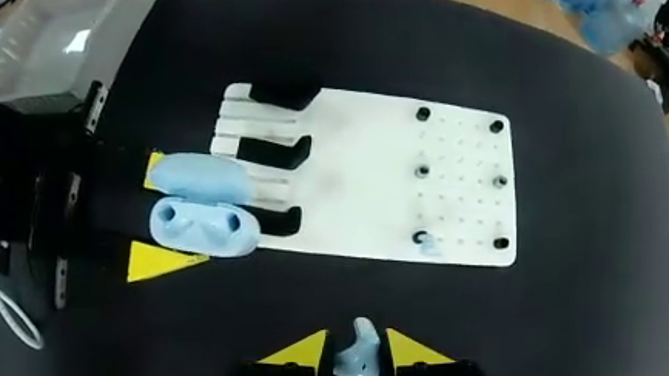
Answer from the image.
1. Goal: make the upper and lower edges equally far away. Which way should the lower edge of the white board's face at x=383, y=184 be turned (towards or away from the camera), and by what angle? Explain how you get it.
Normal (right, down, forward): x=0.00, y=-0.27, z=-0.96
Result: turn it away from the camera by 16°
